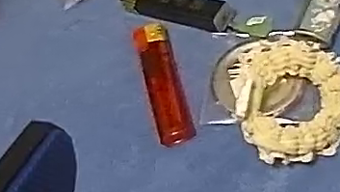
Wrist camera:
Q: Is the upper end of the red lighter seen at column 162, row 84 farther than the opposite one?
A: Yep.
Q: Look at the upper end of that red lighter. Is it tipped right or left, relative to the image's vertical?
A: Left.
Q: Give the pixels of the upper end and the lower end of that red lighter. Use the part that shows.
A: column 147, row 23 and column 179, row 144
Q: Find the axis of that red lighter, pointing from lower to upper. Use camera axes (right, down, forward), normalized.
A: [-0.22, -0.85, 0.48]
